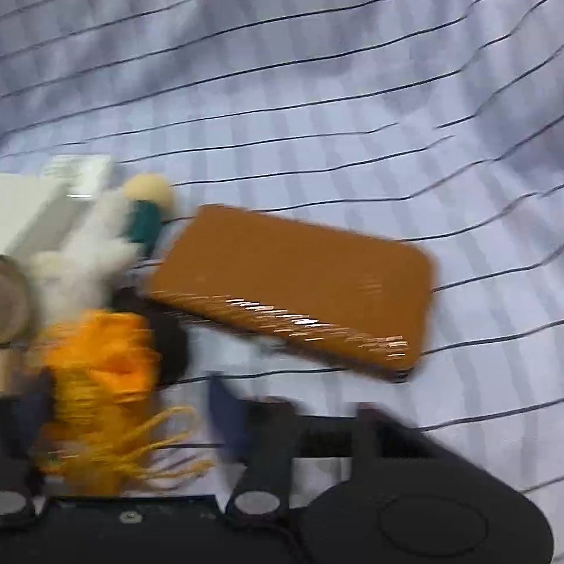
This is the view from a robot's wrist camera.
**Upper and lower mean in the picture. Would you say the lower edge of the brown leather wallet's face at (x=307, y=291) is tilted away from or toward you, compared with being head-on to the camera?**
Toward

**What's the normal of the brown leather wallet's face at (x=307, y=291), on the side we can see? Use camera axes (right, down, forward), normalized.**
(-0.04, -0.60, -0.80)

